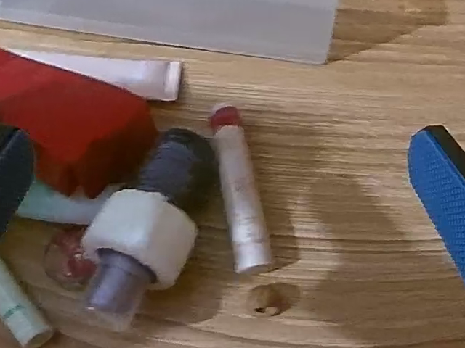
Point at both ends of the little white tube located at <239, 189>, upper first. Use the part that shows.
<222, 104> and <255, 273>

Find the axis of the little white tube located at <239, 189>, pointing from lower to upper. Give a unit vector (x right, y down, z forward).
x=-0.16, y=-0.88, z=0.45

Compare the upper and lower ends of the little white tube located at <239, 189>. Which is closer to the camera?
the lower end

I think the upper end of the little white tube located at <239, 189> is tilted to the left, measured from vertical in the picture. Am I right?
yes

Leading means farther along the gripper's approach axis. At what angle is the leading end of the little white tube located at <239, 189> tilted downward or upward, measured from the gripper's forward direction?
upward by 26 degrees

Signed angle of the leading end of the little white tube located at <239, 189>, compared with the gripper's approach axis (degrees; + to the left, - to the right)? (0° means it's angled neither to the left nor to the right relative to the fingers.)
9

